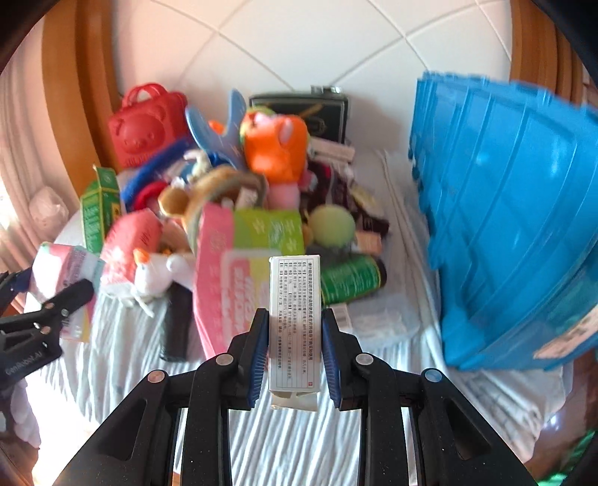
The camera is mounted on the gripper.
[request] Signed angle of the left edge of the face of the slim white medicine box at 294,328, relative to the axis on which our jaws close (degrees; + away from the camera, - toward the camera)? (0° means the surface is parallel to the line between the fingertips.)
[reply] 6
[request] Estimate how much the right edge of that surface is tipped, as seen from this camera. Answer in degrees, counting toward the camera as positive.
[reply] 6
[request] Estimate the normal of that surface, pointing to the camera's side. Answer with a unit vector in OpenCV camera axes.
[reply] (-0.08, -0.48, -0.87)
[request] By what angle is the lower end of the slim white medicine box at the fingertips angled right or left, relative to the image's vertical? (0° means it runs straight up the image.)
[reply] 0°
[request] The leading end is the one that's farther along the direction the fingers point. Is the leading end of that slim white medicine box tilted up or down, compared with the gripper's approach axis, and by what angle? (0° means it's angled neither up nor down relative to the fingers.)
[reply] up by 50°
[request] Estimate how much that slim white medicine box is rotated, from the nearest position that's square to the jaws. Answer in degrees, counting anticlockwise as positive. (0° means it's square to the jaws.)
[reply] 0
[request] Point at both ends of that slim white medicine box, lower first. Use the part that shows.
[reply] 294,411 and 295,254
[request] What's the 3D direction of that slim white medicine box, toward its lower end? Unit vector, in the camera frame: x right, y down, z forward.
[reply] (0.01, 0.88, -0.47)
